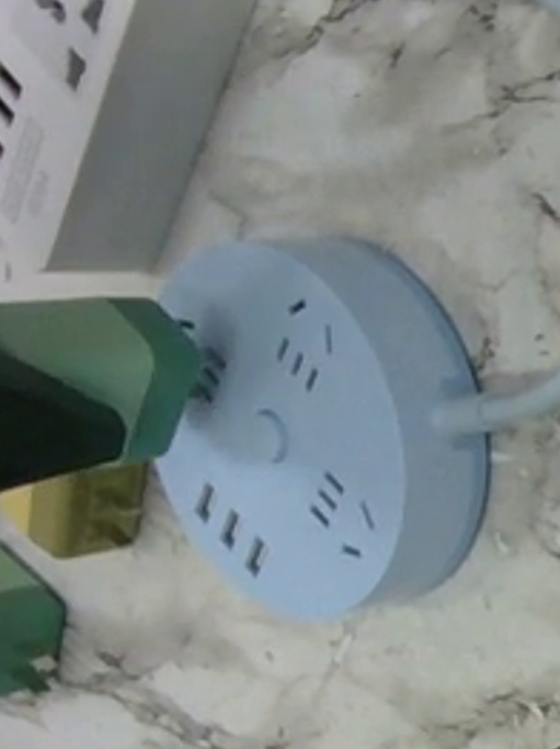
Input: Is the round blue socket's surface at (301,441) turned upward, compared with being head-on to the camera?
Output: no
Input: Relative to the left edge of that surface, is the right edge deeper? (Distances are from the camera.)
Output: no
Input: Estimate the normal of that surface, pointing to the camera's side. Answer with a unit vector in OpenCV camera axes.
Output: x=-0.81, y=0.13, z=-0.57
